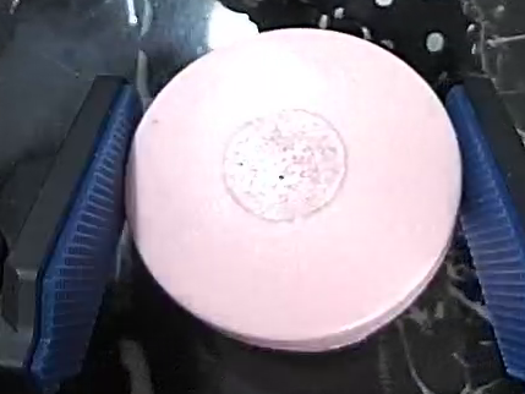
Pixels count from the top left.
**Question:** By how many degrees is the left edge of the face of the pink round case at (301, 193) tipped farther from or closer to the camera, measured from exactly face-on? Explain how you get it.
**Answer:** Normal (right, down, forward): x=-0.16, y=-0.28, z=-0.95
Result: Farther from the camera by 7°.

